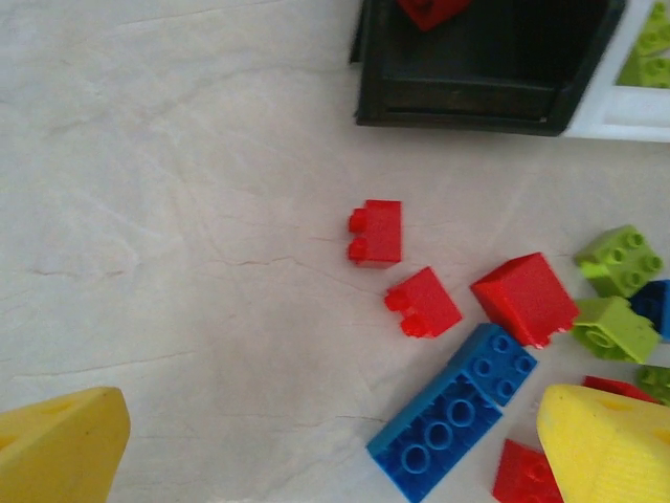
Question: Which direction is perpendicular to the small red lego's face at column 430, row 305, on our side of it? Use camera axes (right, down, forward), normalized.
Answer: (0.09, -0.17, -0.98)

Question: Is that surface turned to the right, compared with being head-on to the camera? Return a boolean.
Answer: true

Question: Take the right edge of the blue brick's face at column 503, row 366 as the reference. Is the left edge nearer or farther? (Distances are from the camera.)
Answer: nearer

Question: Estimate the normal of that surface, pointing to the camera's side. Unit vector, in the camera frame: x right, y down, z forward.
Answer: (0.09, -0.22, -0.97)

